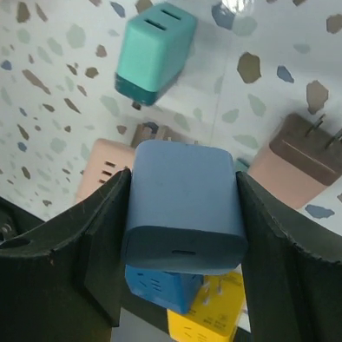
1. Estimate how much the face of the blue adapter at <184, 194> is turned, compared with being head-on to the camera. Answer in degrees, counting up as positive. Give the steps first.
Normal (right, down, forward): x=0.17, y=-0.68, z=-0.71
Result: 40
